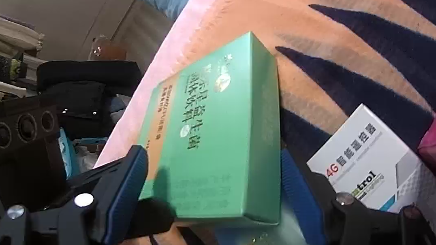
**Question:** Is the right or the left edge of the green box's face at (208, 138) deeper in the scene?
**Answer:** left

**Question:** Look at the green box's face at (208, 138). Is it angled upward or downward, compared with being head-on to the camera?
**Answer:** up

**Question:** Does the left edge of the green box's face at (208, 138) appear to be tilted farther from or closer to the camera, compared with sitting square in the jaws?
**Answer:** farther

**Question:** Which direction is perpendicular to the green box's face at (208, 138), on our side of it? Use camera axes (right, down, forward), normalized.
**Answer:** [-0.62, -0.42, -0.66]

